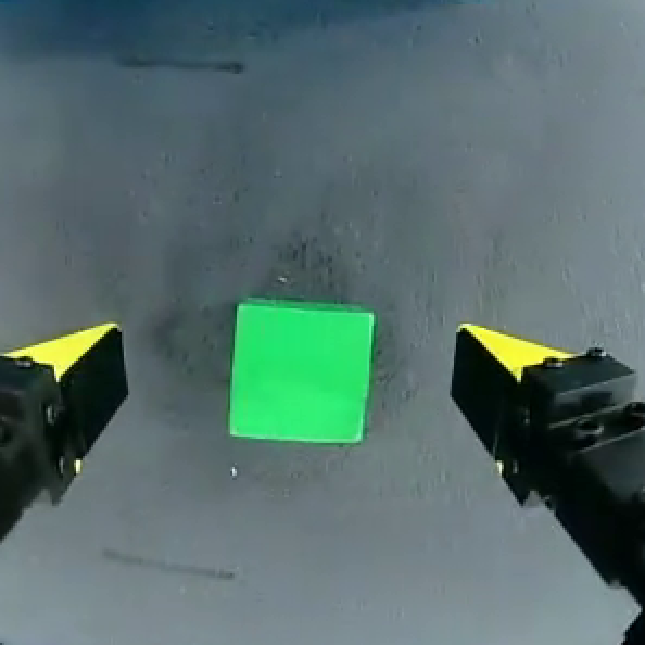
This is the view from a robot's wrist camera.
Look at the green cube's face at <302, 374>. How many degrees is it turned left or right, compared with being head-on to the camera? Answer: 4° right.
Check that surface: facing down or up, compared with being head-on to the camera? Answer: Down.
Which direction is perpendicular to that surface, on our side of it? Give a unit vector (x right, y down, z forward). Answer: (0.11, 0.07, -0.99)
